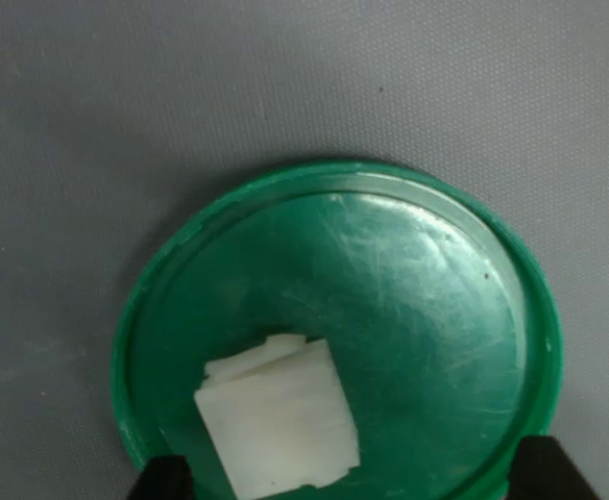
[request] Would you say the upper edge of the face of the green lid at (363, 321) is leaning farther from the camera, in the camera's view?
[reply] Nope.
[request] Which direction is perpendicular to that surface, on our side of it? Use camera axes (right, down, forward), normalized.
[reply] [0.05, 0.29, -0.95]
